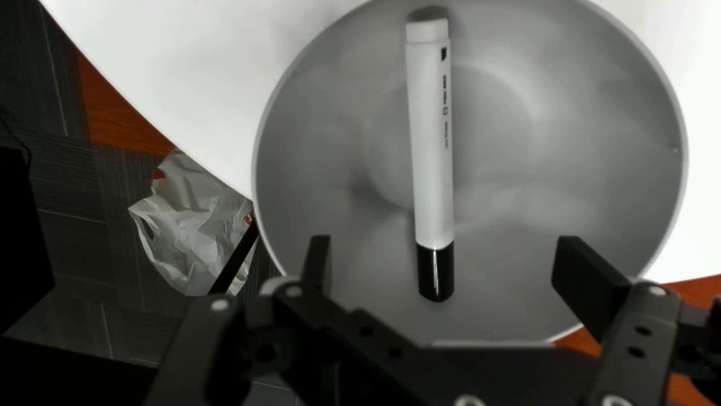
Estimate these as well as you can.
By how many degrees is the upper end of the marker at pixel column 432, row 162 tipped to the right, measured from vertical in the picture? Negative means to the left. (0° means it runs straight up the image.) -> -2
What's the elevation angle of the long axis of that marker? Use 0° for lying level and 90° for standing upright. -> 5 degrees
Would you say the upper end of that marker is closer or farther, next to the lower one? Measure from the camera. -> Closer
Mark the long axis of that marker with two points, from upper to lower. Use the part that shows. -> column 427, row 15 and column 436, row 301
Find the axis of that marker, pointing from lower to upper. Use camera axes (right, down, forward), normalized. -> [-0.11, -0.90, -0.42]
